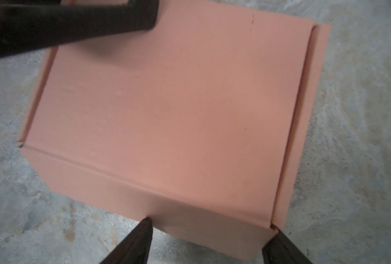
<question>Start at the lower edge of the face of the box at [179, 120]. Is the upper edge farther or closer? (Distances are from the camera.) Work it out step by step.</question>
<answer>Normal (right, down, forward): [-0.09, -0.18, -0.98]
Result: Farther</answer>
